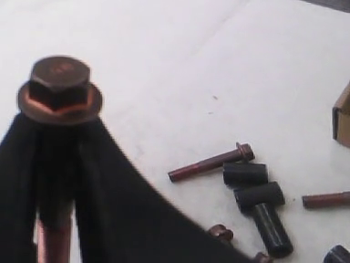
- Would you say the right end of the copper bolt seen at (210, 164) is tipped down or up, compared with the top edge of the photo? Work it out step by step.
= Ends: right (251, 149); left (170, 178)
Result: up
